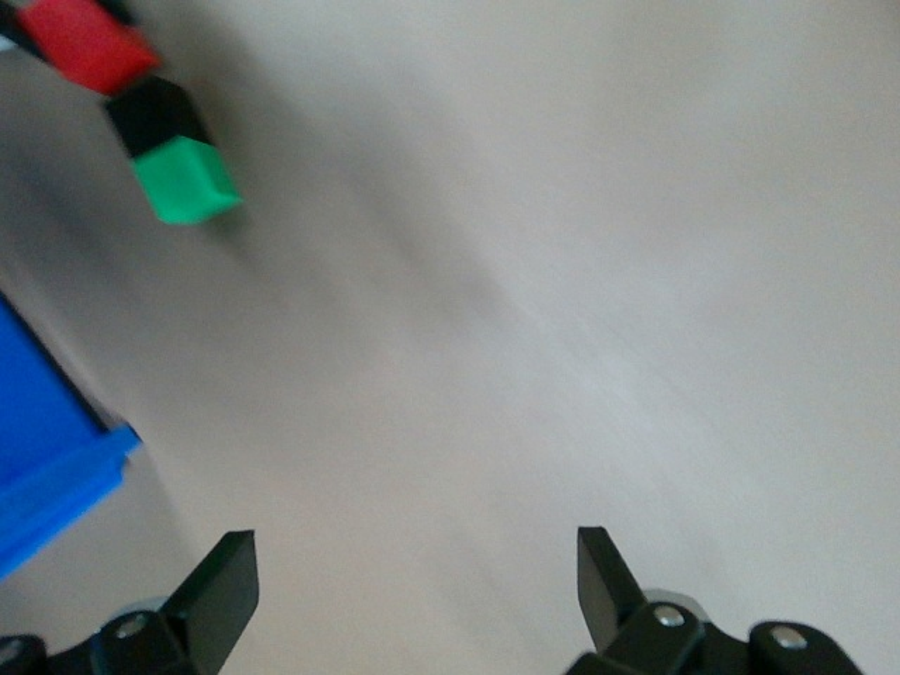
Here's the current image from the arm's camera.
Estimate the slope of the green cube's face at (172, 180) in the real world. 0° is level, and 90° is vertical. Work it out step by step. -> Normal (right, down, forward): (-0.04, 0.25, -0.97)
Up: (-0.05, 0.19, -0.98)
Result: 3 degrees.
